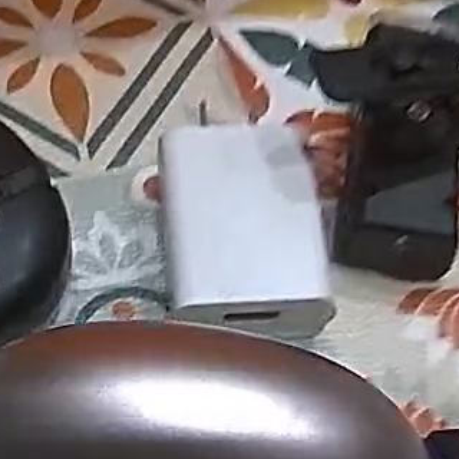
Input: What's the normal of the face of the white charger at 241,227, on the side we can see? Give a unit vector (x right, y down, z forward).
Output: [0.07, -0.48, -0.87]
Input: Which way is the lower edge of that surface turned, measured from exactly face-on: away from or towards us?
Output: towards us
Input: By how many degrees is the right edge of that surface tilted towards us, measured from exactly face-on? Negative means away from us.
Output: -6
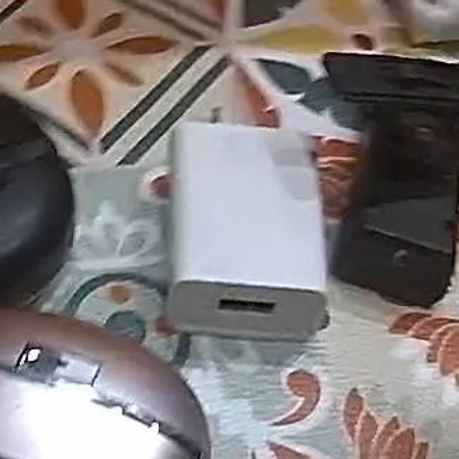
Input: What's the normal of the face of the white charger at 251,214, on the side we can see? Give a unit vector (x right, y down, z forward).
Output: [0.13, -0.59, -0.80]
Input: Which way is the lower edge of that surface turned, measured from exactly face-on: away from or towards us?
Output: towards us
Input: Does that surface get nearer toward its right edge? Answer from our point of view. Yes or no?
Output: no
